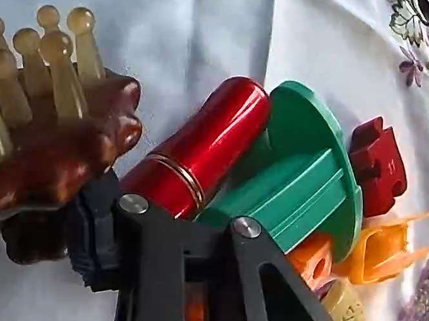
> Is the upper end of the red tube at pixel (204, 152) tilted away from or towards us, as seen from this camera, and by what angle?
36 degrees away
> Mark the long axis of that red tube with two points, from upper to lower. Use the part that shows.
(260, 85) and (142, 214)
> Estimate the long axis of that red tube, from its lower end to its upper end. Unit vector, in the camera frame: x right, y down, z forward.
x=0.56, y=-0.60, z=0.57
